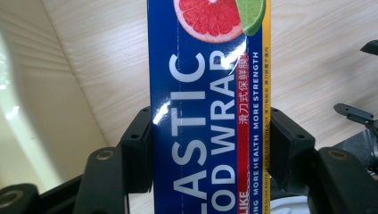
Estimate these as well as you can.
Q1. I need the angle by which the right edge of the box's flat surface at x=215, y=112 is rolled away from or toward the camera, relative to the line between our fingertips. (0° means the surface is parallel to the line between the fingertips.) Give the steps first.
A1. Normal (right, down, forward): [0.02, 0.05, -1.00]
Line between the fingertips: [1.00, 0.00, 0.00]
Result: away by 1 degree

